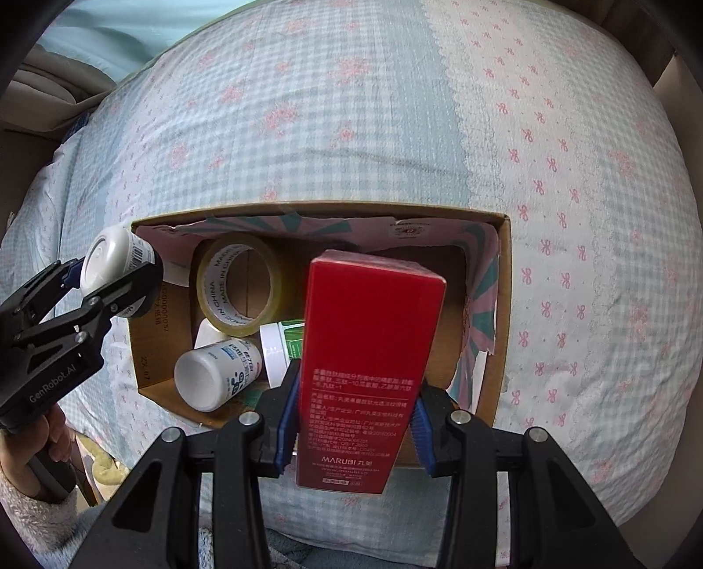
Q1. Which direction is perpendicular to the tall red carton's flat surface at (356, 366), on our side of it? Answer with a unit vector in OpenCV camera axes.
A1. (-0.05, 0.16, -0.99)

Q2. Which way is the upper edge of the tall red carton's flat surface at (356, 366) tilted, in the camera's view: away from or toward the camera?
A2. Toward.

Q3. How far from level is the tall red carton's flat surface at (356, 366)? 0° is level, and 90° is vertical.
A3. 12 deg.

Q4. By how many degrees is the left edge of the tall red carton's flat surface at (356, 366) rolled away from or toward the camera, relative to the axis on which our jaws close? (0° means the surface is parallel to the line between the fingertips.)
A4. 3 deg away.

